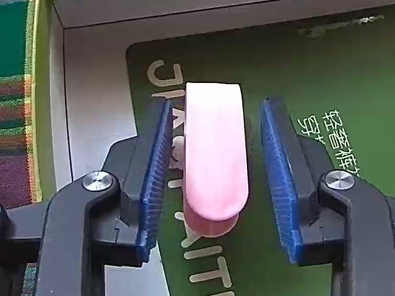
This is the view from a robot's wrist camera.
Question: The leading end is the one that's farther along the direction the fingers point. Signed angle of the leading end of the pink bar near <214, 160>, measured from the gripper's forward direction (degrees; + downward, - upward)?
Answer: -37

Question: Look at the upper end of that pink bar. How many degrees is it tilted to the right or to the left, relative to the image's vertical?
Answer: Left by 4°

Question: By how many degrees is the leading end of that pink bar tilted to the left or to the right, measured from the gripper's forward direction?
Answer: Left by 4°

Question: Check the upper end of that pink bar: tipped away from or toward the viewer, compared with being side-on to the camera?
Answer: Away

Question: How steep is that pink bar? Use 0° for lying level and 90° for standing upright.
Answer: 2°

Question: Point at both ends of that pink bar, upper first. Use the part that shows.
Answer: <209, 82> and <219, 238>

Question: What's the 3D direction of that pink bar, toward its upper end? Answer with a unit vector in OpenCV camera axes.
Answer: [-0.04, -0.95, 0.30]

